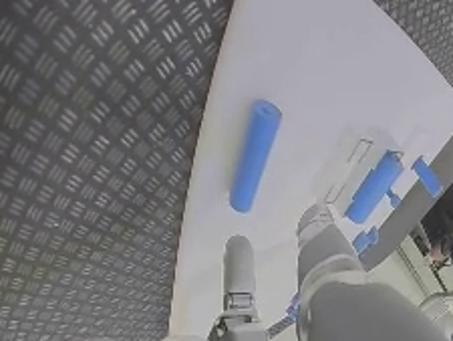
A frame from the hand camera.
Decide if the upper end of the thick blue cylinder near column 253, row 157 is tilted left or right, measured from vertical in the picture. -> Right
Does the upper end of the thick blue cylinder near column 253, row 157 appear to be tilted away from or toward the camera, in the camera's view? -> Toward
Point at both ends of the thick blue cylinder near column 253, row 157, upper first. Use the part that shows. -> column 270, row 102 and column 238, row 211
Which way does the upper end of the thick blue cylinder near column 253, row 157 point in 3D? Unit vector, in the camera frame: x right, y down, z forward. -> [0.22, -0.80, -0.56]
